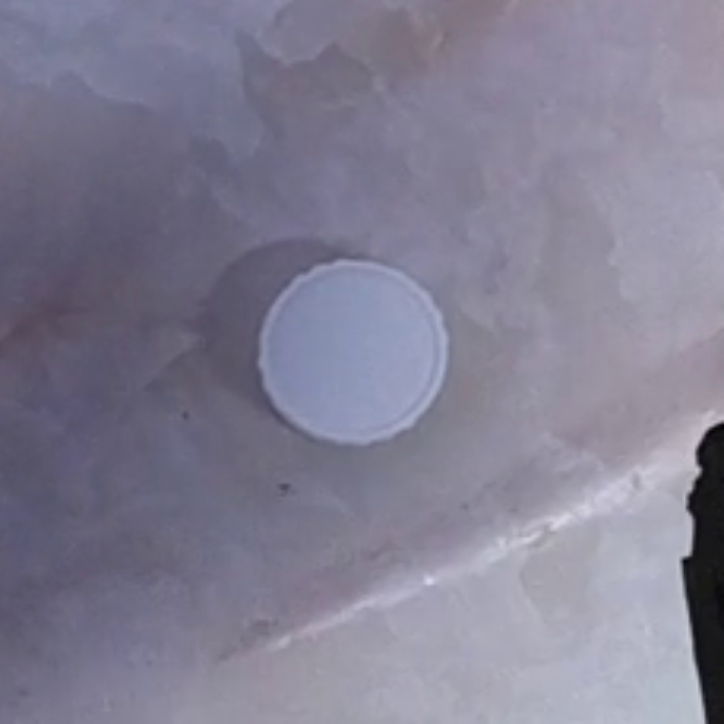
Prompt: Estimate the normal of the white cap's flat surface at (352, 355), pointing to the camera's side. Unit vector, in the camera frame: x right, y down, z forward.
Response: [0.08, -0.04, -1.00]

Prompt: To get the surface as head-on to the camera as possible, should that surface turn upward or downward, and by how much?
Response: Turn it down by 2 degrees.

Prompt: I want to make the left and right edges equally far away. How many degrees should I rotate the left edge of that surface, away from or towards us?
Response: Turn it away from us by 4 degrees.

